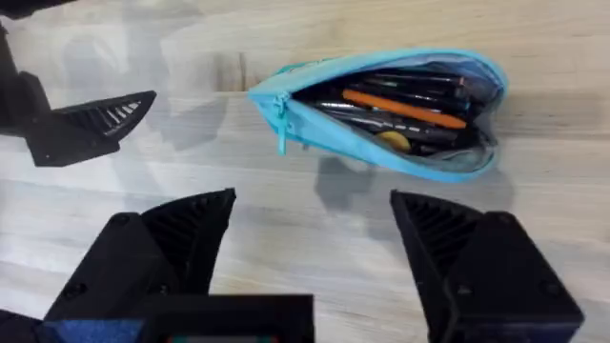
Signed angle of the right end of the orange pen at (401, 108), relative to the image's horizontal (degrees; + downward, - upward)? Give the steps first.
Ends: right (465, 125); left (342, 93)
Result: 15

